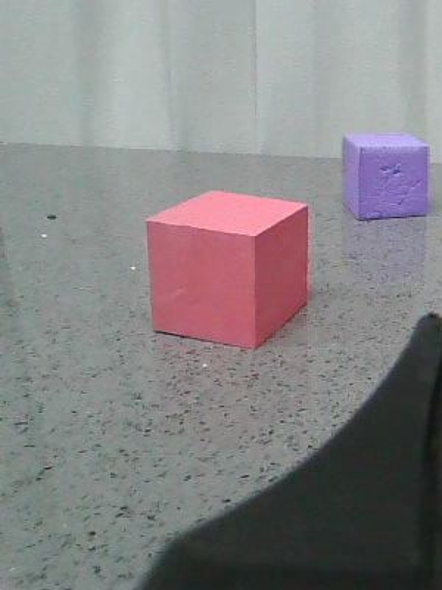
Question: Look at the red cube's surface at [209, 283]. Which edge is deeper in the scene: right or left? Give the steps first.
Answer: Normal (right, down, forward): (-0.52, 0.36, -0.77)
Result: left

